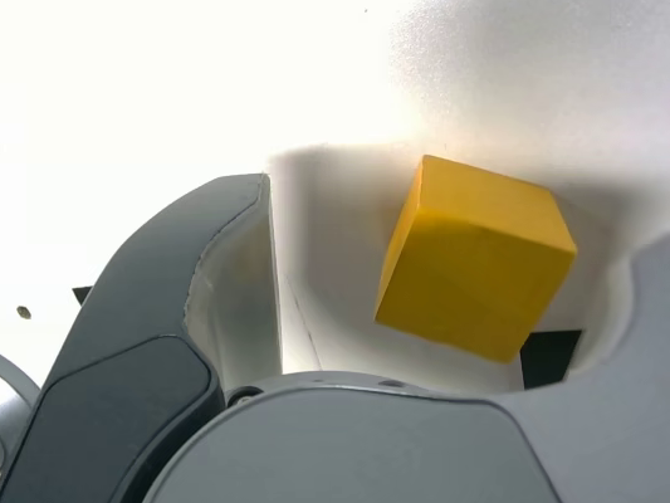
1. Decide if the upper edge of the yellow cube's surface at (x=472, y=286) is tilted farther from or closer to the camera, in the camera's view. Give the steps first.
Normal (right, down, forward): [-0.17, 0.48, -0.86]
Result: Closer
